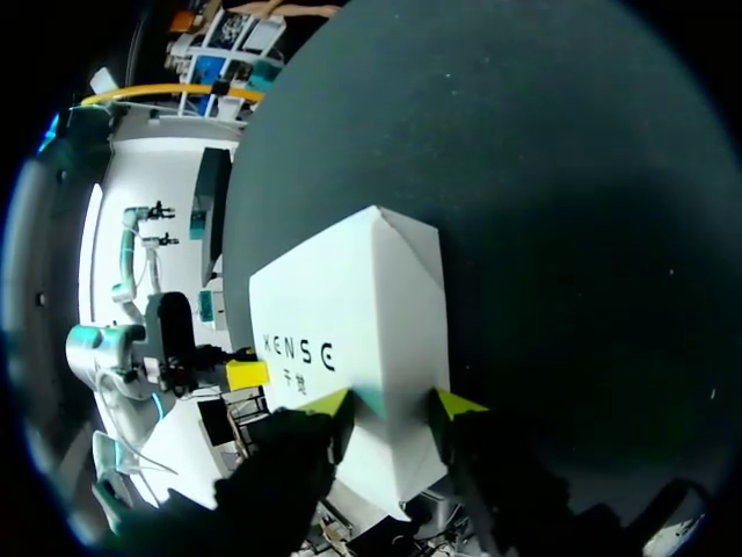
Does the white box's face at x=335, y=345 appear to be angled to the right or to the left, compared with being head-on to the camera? left
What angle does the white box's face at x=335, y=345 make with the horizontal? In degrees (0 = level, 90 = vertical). 1°
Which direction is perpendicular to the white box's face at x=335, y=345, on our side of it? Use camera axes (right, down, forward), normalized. x=-0.73, y=0.03, z=-0.68
